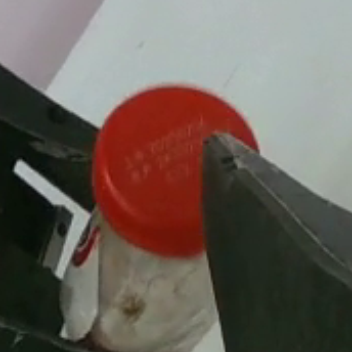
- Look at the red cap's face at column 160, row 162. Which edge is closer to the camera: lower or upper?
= The lower edge
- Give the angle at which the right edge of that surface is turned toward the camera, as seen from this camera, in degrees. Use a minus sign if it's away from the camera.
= 0
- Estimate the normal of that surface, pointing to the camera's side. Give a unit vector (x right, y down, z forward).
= (0.01, -0.42, -0.91)
